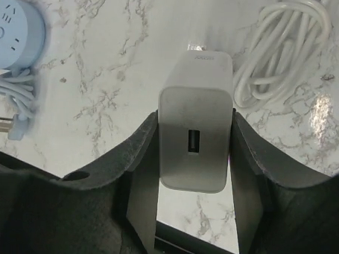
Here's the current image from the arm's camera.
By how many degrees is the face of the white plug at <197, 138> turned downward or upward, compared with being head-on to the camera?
Downward by 31 degrees
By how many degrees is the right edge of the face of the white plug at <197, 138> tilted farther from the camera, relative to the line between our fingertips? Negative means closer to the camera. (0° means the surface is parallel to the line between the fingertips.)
-6
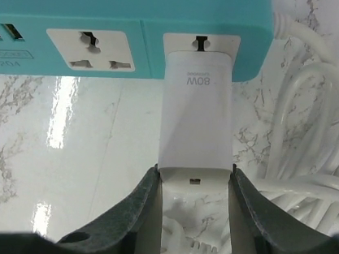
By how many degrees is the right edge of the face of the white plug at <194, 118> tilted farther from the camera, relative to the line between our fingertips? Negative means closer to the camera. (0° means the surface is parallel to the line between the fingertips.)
-1
